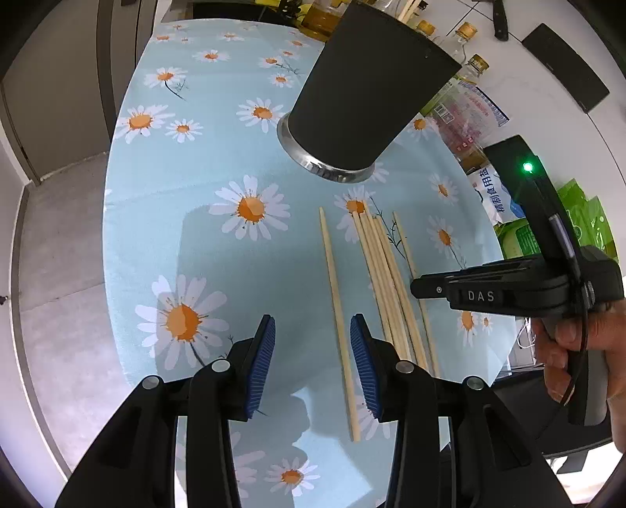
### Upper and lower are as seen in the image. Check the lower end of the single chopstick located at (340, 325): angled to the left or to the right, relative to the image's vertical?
Right

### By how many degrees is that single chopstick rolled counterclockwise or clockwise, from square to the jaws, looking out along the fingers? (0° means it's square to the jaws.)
CCW by 9 degrees

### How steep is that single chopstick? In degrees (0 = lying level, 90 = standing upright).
0 degrees

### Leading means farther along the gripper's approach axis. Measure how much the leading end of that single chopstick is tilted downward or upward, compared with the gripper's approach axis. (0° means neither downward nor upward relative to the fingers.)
Up by 55 degrees

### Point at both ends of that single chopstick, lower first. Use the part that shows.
(356, 441) and (321, 207)

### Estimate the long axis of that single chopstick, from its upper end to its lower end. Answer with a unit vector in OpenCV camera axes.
x=0.13, y=0.93, z=-0.36

